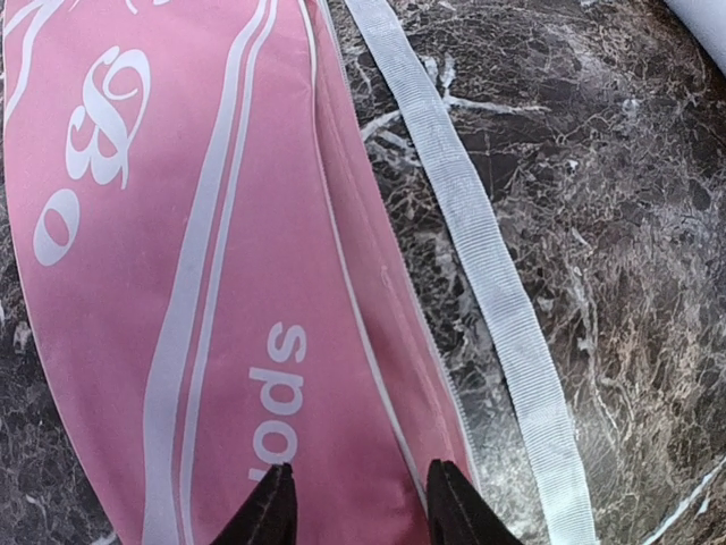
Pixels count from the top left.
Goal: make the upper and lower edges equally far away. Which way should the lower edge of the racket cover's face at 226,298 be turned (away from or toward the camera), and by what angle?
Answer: turn it 9° away from the camera
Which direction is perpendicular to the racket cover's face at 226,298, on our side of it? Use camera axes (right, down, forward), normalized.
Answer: (0.01, -0.21, -0.98)
